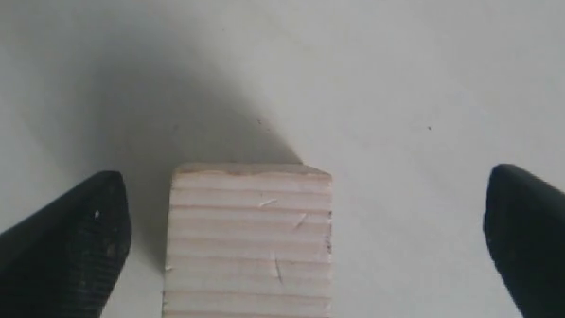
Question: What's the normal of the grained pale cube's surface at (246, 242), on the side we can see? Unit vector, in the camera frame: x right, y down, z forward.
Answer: x=0.12, y=0.02, z=-0.99

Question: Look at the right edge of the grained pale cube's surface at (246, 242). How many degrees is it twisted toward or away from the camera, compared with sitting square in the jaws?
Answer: 8 degrees away from the camera.

